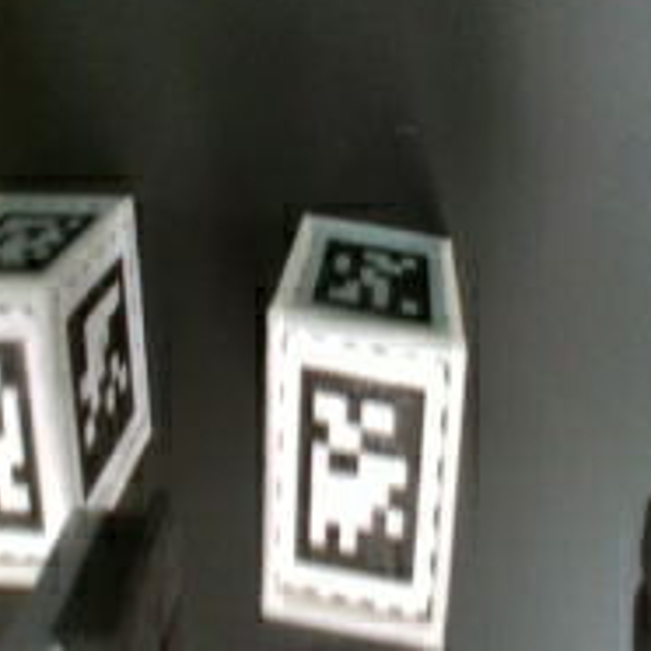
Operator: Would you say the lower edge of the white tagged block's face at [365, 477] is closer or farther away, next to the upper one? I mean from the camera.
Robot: Farther away
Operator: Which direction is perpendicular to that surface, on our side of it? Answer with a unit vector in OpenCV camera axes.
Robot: x=-0.14, y=0.36, z=-0.92
